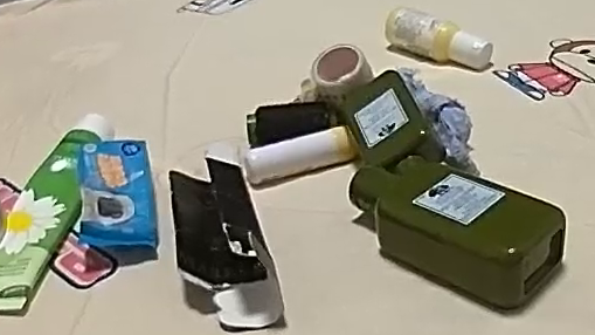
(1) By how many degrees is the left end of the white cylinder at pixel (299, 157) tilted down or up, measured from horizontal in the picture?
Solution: Down by 16°.
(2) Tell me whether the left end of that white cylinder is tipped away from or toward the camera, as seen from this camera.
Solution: Toward the camera.
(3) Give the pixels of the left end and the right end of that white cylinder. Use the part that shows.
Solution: (244, 173) and (354, 141)
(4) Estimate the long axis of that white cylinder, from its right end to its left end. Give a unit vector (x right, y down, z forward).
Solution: (-0.94, 0.27, -0.20)
